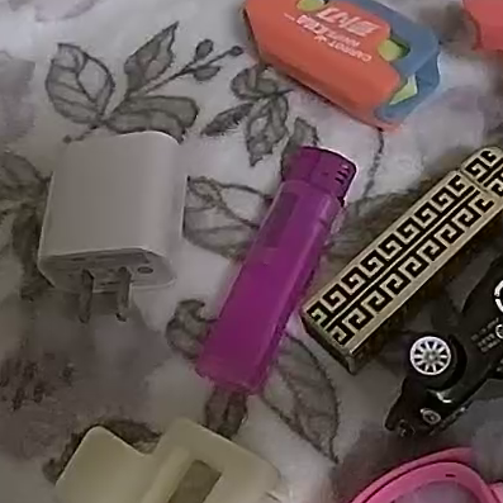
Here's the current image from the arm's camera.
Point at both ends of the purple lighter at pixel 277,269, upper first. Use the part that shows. 333,153 and 221,387
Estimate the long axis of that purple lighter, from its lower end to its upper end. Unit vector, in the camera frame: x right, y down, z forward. x=0.42, y=-0.84, z=0.35
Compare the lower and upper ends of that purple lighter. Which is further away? upper
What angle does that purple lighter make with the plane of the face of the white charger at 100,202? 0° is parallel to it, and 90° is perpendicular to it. 2°
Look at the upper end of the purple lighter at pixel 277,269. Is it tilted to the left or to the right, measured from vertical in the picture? right
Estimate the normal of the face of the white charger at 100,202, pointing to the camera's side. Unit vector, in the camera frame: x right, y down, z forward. x=-0.22, y=-0.43, z=-0.88
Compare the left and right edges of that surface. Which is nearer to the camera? right
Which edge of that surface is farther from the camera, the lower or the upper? upper
